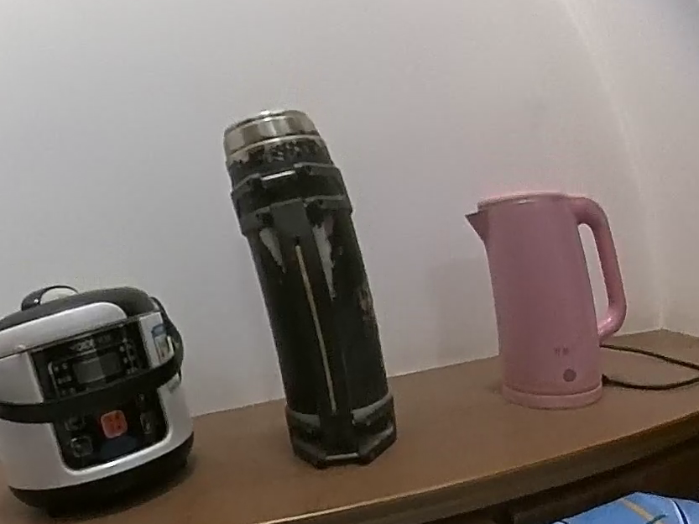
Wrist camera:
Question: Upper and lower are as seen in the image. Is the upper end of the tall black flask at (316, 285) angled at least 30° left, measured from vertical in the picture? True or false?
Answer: false

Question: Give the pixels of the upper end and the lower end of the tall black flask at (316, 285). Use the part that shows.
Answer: (264, 111) and (347, 465)

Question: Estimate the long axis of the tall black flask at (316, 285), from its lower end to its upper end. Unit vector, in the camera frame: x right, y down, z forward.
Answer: (-0.20, -0.98, 0.02)

